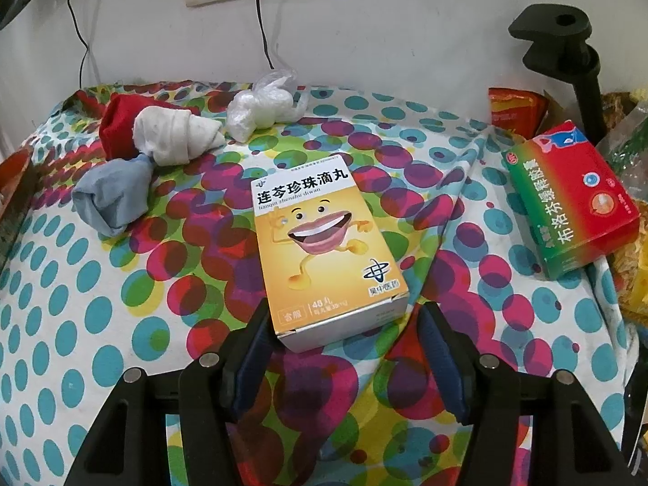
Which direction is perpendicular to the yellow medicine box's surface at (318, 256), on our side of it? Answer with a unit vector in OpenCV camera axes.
[-0.14, -0.57, -0.81]
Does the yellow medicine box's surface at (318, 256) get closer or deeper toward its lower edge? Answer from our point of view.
closer
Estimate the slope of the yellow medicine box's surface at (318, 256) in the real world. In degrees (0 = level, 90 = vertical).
8°
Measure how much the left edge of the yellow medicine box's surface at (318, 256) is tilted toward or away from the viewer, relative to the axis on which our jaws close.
4° away
